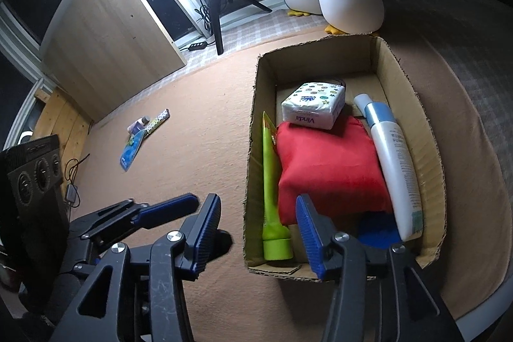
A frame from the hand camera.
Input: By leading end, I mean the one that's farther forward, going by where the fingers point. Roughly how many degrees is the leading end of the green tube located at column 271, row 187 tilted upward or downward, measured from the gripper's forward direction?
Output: 46 deg upward
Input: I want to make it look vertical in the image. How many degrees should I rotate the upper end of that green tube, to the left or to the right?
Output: turn it 3 deg to the right
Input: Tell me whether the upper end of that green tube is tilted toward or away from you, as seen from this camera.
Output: away from me
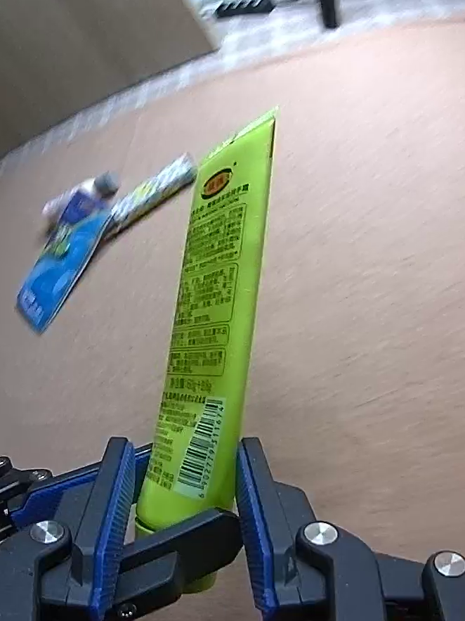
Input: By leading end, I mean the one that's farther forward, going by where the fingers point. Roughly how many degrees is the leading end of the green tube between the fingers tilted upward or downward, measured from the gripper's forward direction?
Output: 73 deg upward
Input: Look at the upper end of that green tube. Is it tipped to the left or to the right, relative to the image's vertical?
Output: to the right
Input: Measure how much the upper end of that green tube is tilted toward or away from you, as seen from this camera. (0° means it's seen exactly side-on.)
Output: 6 deg away from me
